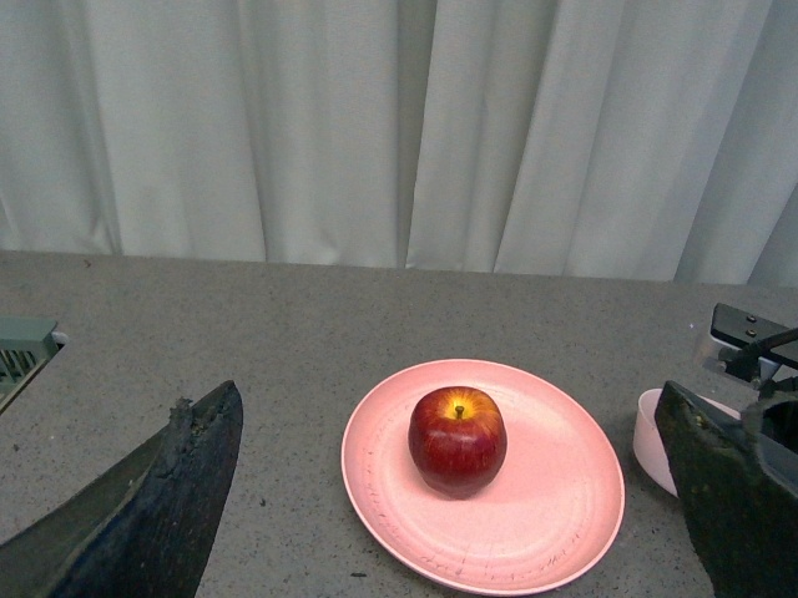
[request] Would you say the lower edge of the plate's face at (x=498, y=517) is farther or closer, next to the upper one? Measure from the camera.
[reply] closer
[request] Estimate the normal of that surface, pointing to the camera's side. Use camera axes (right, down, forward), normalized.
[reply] (0.06, -0.83, -0.56)
